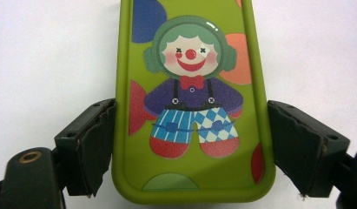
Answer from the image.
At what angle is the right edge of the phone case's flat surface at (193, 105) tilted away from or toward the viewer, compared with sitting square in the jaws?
Away by 1°

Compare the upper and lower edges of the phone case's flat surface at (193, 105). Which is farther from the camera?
Upper

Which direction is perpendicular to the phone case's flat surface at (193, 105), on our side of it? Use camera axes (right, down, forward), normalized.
(0.05, -0.24, -0.97)

